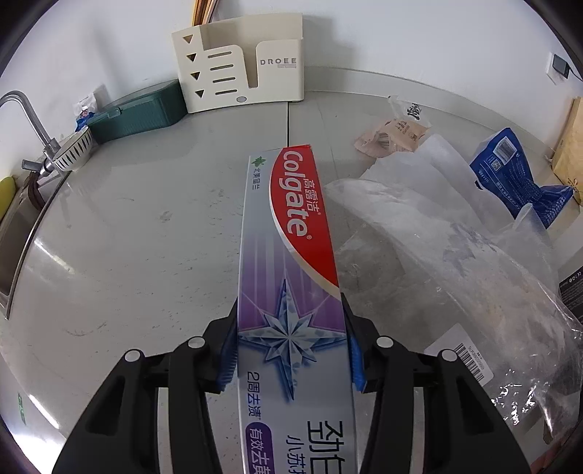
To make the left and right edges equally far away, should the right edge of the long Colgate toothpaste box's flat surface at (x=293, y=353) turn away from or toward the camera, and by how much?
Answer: 0°
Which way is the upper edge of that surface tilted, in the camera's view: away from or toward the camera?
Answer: Away from the camera
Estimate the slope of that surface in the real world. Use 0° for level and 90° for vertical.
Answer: 5°
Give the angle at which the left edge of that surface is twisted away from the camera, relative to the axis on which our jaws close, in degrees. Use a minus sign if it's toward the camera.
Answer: 1
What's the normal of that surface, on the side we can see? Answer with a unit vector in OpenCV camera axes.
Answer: [-0.01, -0.62, -0.78]
